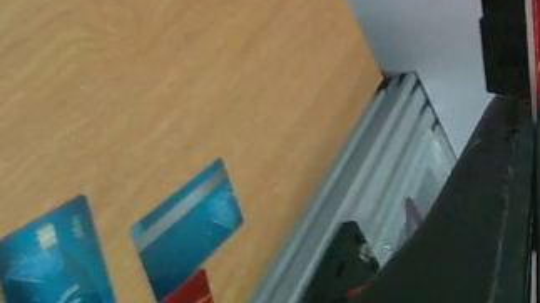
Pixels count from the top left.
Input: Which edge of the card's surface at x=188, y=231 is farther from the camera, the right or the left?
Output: The right edge
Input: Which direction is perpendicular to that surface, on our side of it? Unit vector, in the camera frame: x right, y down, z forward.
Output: (0.77, -0.09, -0.63)
